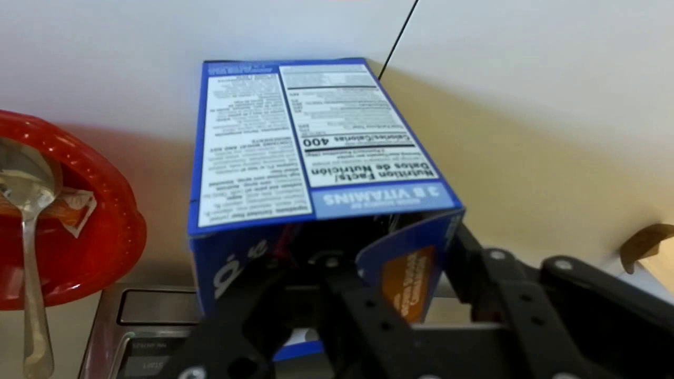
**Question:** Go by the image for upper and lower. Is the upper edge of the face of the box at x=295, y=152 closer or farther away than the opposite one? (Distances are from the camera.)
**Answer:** farther away

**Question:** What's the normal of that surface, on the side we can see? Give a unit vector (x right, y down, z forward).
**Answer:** [0.03, -0.78, -0.62]

